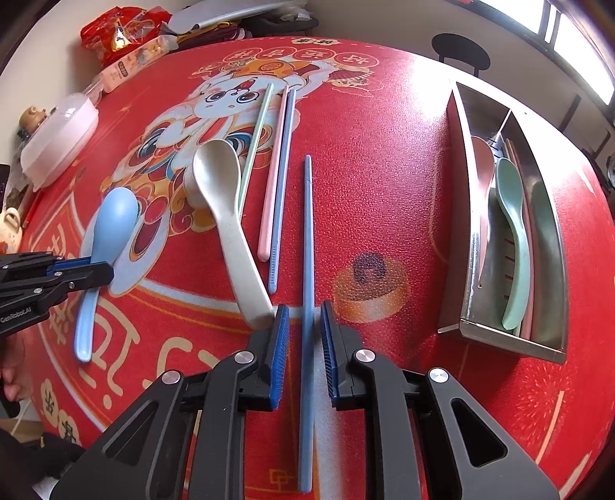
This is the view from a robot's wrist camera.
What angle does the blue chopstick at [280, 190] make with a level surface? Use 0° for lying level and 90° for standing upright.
0°
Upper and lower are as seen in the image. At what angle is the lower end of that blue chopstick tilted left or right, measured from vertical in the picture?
left by 6°
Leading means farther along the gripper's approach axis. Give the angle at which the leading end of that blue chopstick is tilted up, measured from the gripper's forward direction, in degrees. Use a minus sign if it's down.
52
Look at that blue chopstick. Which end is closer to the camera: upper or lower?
lower
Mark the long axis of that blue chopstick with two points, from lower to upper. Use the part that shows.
[272, 294] and [293, 88]
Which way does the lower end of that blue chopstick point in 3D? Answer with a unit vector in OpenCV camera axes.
[-0.02, 0.91, -0.42]
